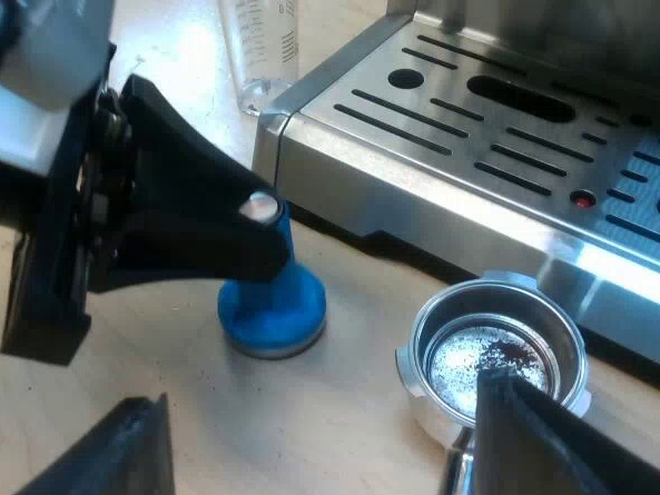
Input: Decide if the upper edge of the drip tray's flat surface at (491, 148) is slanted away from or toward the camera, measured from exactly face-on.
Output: Away from the camera.
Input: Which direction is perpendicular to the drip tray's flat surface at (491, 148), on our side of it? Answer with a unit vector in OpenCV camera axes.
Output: (-0.02, -0.68, -0.73)
